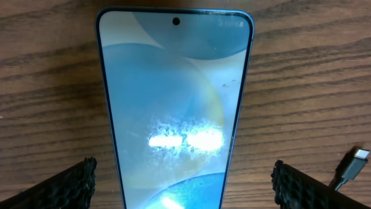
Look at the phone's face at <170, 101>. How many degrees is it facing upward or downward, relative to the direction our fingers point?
0°

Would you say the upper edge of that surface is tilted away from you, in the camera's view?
nope

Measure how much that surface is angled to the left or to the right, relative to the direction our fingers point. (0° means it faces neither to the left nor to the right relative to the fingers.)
3° to the right

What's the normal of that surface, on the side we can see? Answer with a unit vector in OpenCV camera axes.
(0.04, 0.44, -0.90)

